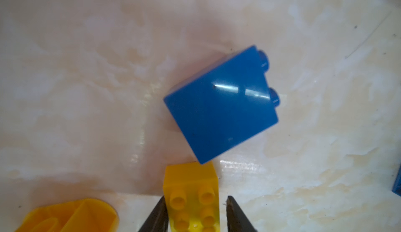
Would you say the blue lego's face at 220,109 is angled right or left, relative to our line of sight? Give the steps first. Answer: Normal (right, down, forward): (0.11, 0.27, -0.96)
Result: right
